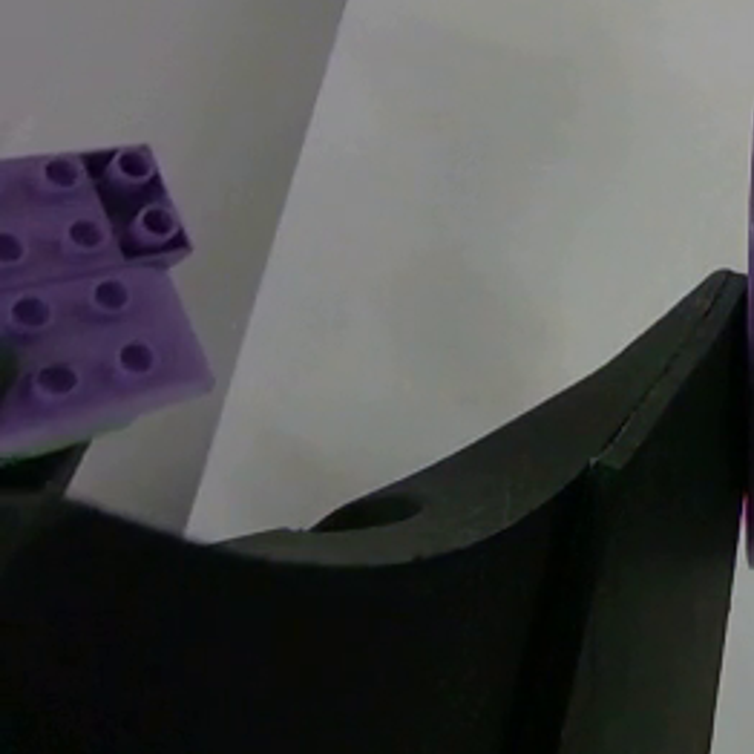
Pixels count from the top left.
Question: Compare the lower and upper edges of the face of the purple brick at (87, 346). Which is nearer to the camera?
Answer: The lower edge

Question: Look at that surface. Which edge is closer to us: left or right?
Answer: The left edge

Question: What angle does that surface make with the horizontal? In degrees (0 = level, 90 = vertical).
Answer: 88 deg

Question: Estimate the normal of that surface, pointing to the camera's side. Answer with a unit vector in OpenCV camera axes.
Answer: [0.52, -0.32, -0.79]

